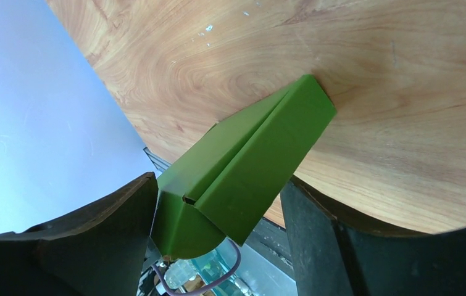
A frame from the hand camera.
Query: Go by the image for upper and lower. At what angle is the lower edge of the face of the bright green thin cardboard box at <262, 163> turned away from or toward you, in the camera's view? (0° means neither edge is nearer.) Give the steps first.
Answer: Normal (right, down, forward): x=0.39, y=-0.08, z=-0.92
Result: 2 degrees toward.
